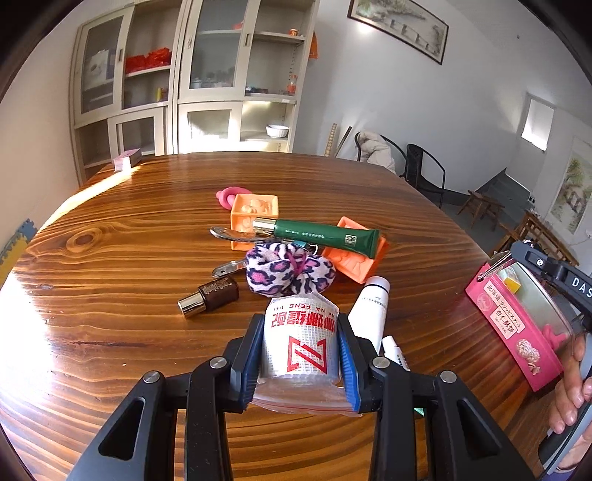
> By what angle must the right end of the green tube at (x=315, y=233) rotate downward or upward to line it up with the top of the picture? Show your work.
Ends: right (x=378, y=245); left (x=252, y=224)
Result: Turn it up by 9 degrees.
